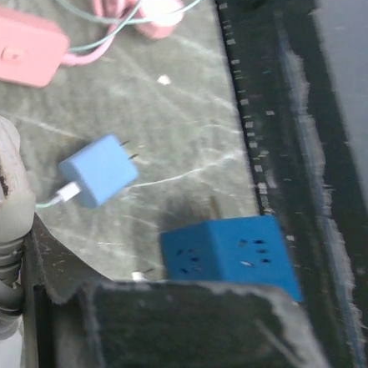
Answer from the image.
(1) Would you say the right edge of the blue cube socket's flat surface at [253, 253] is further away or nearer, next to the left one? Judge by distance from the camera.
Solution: further away
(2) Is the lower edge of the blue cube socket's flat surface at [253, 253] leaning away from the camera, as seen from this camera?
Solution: no
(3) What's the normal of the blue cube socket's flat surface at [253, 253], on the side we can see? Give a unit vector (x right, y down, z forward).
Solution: [0.59, -0.28, -0.76]
